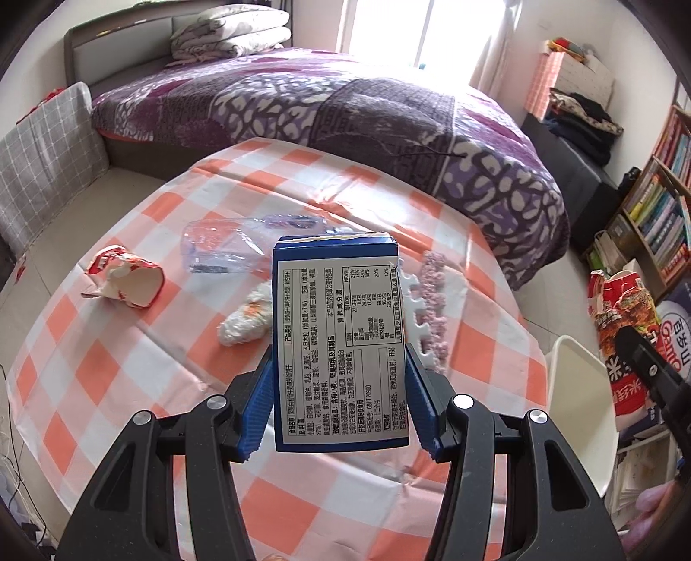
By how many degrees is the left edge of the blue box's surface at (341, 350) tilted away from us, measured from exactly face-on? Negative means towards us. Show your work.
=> Normal (right, down, forward): [0.04, -0.28, -0.96]
Result: -2
